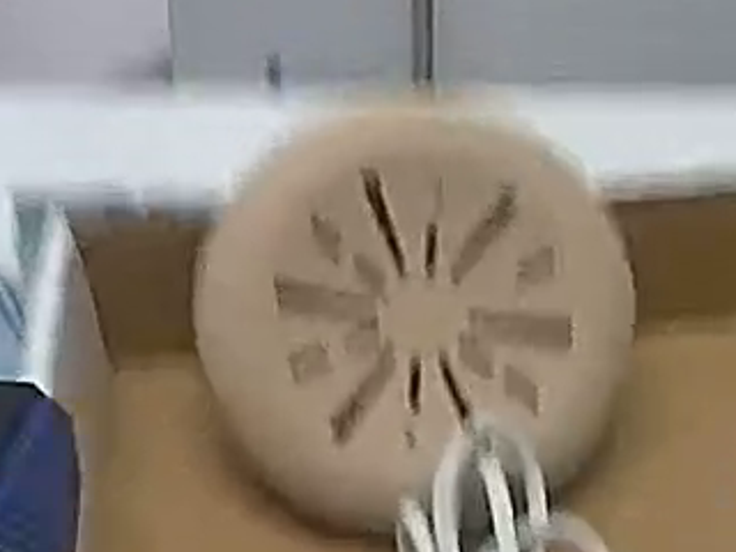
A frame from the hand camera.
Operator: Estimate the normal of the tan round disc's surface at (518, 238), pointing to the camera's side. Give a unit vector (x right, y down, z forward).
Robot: (0.10, -0.08, -0.99)
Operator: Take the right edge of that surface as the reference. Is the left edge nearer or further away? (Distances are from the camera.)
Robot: Nearer
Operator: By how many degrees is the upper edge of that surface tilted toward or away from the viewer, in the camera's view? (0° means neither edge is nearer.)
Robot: 6 degrees away from the viewer
